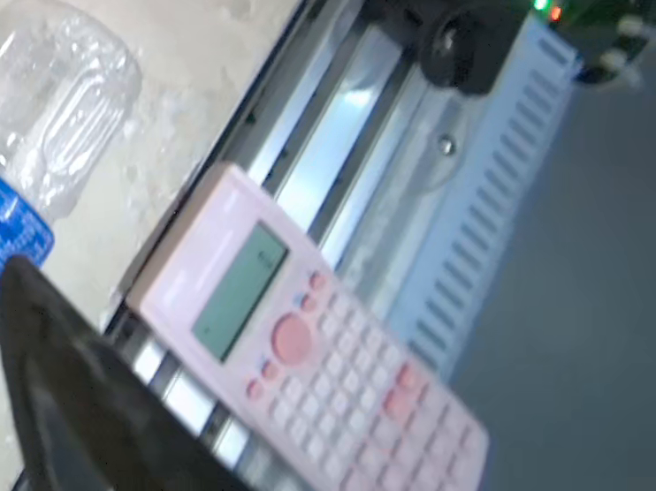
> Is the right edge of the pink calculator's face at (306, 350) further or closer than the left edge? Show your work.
Normal (right, down, forward): [0.76, 0.09, -0.64]
Result: further
